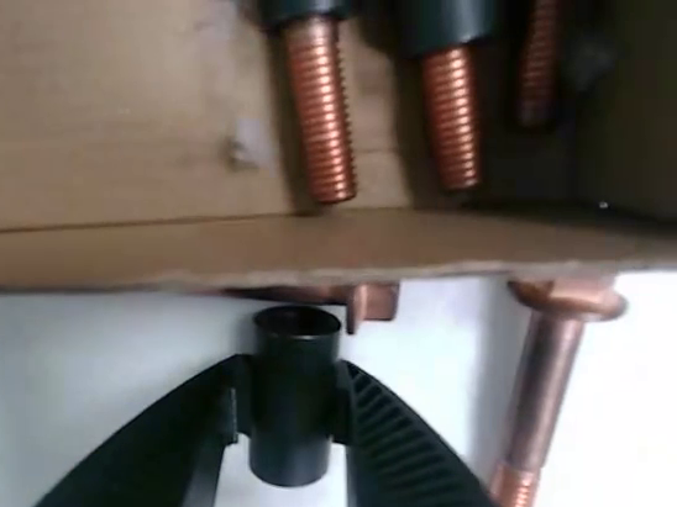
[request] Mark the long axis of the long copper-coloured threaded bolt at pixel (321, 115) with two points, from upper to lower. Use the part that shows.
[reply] (306, 17) and (335, 202)
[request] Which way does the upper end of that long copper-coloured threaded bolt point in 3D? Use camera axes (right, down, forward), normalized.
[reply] (-0.16, -0.98, -0.15)
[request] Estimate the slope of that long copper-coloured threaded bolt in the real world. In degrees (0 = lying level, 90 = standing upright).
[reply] 3°.
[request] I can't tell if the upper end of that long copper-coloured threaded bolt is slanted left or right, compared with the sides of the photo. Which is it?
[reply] Left.
